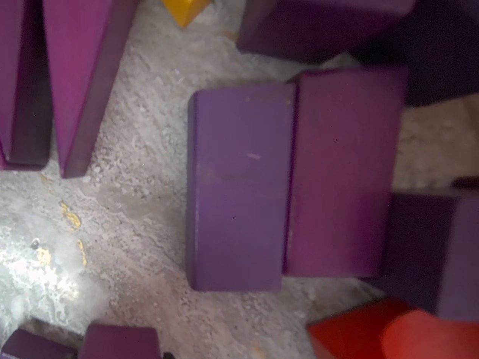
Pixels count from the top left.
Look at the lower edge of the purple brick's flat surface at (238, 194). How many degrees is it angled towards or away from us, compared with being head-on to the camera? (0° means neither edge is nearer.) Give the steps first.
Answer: Normal (right, down, forward): [0.35, 0.04, -0.94]
Result: Away from us by 5°.
